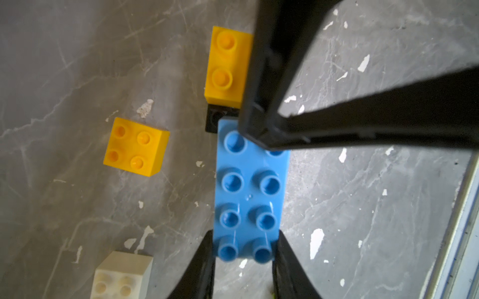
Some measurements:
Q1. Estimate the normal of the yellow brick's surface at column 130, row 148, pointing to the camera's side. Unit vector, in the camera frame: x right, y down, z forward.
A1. (0.09, 0.09, -0.99)

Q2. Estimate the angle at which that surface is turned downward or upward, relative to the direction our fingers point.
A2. 23° up

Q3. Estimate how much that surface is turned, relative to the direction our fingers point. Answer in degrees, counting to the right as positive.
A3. 6

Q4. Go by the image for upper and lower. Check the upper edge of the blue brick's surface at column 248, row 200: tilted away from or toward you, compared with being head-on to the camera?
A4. Toward

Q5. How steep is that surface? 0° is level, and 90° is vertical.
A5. 9°

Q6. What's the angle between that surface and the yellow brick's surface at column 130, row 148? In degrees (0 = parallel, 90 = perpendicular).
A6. 7°

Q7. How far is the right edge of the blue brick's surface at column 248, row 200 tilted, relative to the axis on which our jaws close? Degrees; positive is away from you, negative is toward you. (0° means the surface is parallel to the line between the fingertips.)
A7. 1

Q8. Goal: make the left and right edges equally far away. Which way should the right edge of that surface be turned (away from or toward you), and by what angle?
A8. Turn it 4° toward me

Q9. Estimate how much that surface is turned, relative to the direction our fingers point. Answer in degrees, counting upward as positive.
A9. 17

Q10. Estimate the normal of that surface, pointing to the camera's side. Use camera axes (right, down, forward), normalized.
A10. (0.02, 0.19, -0.98)

